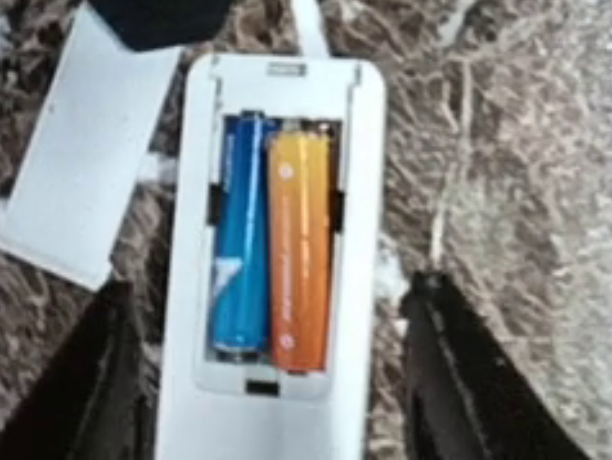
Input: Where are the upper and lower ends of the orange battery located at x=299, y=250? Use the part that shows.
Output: x=297, y=129 and x=301, y=371
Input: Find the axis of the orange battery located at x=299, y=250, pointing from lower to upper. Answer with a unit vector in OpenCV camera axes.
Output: [-0.02, -0.99, -0.14]
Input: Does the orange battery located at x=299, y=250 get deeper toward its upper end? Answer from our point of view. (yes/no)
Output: No
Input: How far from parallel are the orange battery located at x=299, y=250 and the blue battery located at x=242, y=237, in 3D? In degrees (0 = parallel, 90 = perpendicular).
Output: 6°
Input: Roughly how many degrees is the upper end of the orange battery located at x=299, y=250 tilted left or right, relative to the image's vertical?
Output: 1° left
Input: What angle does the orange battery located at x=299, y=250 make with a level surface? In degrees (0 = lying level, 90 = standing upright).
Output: 6°
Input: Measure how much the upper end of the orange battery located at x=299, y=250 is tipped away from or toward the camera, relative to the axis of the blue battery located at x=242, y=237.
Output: 6° toward the camera
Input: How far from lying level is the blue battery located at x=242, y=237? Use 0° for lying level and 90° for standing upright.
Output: 0°
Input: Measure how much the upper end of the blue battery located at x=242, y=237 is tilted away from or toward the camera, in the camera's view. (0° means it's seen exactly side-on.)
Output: 3° toward the camera
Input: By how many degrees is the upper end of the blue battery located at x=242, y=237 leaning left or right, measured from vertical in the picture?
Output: 1° right
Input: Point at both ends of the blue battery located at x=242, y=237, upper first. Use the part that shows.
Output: x=245, y=116 and x=239, y=358
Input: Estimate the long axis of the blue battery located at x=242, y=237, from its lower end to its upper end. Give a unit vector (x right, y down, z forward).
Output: [0.01, -1.00, -0.04]
